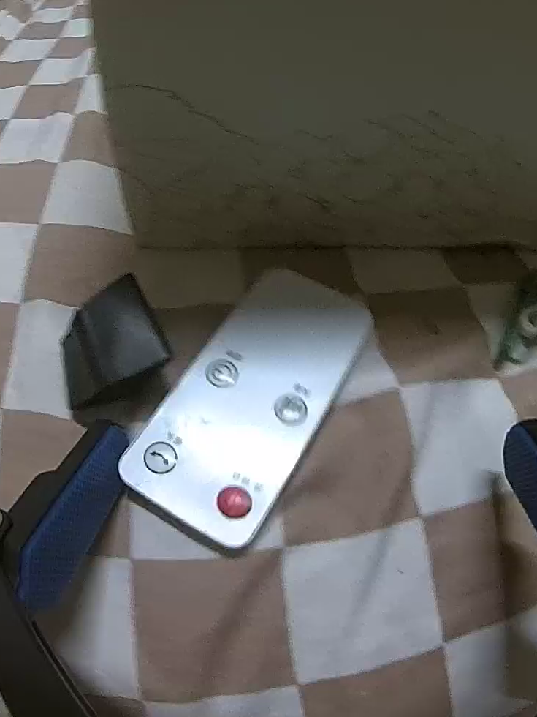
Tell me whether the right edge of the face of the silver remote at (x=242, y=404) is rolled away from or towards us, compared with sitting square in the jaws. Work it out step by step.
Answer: Normal (right, down, forward): (0.07, -0.49, -0.87)
Line between the fingertips: (1.00, 0.01, -0.08)
Result: away
